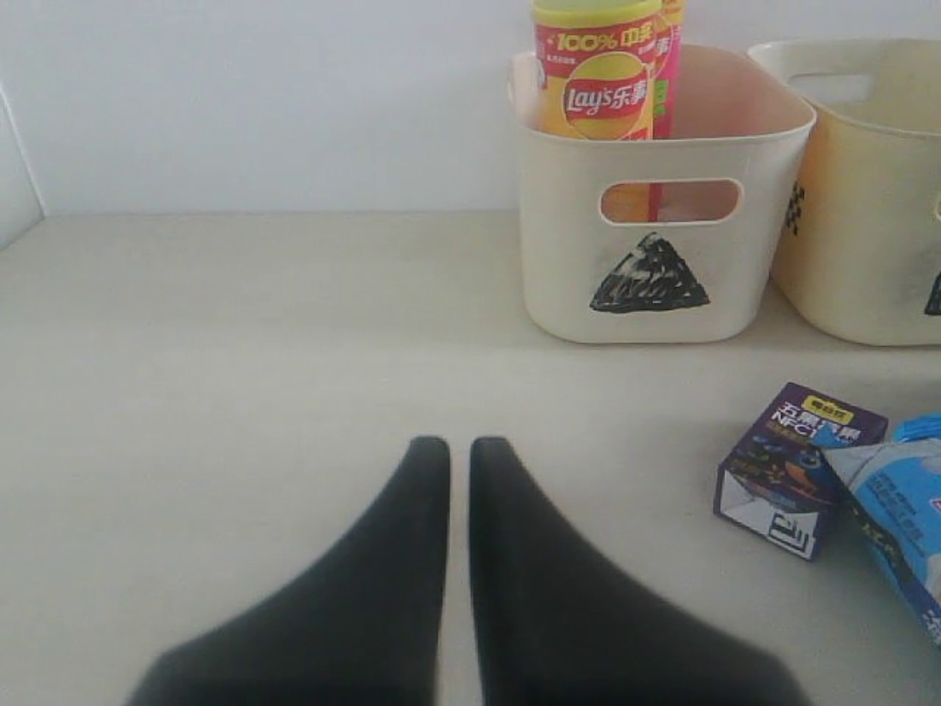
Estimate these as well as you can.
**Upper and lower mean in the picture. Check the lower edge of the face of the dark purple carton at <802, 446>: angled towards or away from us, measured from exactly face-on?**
towards us

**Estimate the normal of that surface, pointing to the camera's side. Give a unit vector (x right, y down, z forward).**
x=-0.04, y=-0.82, z=-0.57

